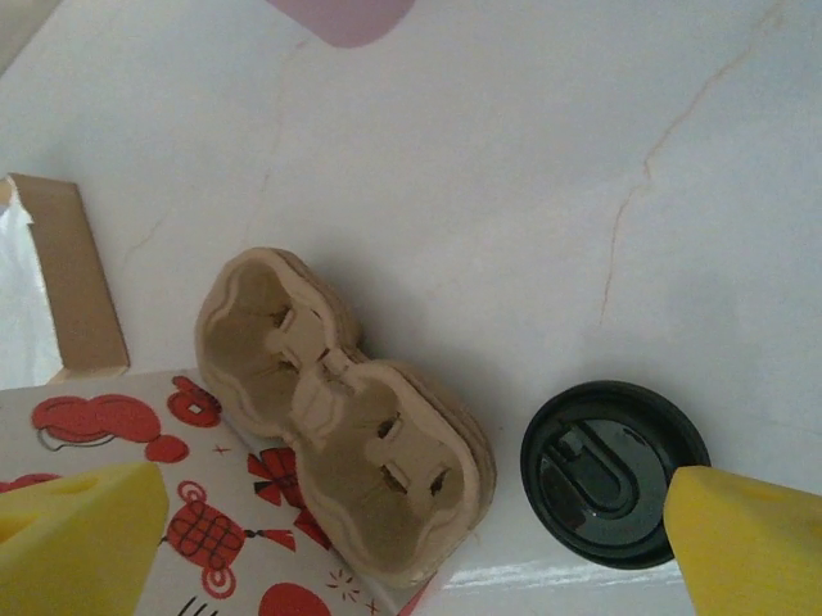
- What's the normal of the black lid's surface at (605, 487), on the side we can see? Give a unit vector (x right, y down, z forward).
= (-0.57, 0.00, -0.82)
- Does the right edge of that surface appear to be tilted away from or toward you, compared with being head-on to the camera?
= toward me
